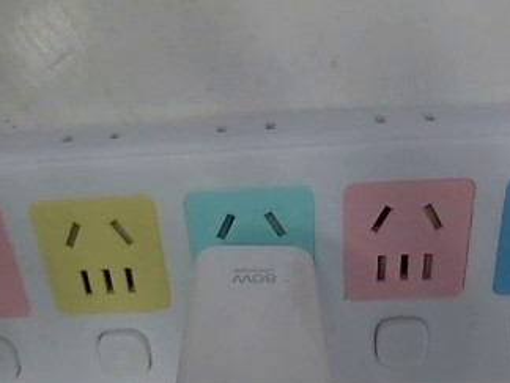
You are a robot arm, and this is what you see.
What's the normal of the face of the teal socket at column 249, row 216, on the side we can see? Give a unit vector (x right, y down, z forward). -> x=-0.05, y=0.31, z=-0.95
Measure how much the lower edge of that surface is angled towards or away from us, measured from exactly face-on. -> 20° away
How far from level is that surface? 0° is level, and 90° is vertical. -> 0°
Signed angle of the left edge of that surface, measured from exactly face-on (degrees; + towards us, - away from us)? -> -4
